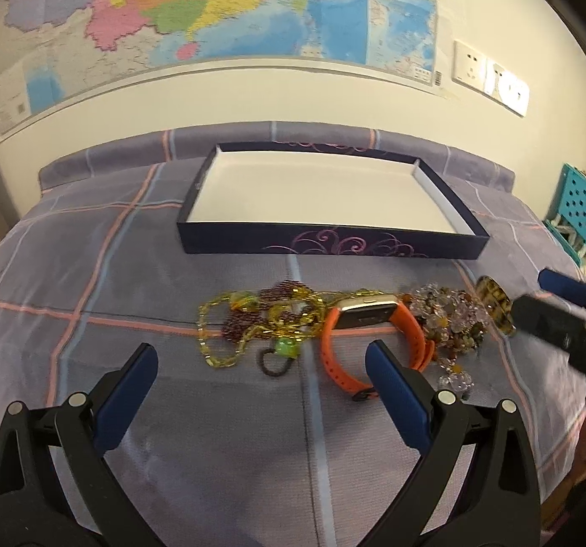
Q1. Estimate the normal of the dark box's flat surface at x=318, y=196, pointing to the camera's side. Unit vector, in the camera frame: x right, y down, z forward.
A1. (0.08, -0.65, -0.75)

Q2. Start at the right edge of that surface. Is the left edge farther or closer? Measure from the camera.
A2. Closer

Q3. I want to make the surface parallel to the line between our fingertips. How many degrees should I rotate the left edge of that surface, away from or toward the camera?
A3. Turn it toward the camera by 1°

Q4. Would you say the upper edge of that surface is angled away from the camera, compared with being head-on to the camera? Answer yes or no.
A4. Yes

